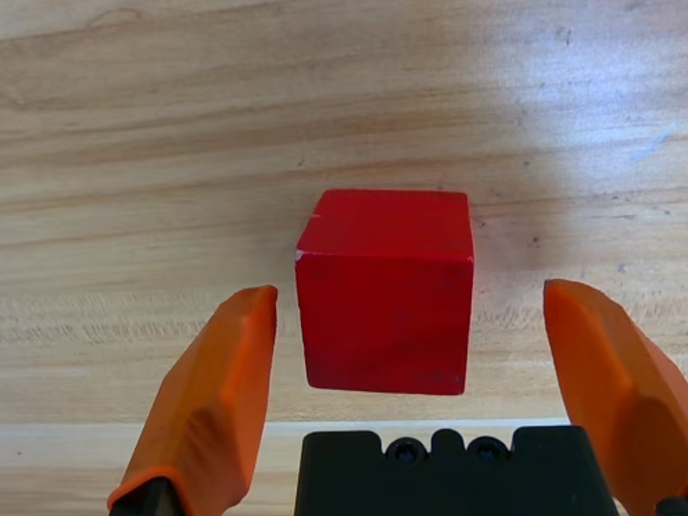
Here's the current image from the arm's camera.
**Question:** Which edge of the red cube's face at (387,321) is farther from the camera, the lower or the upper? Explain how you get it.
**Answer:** Normal (right, down, forward): (-0.14, 0.49, -0.86)
Result: lower

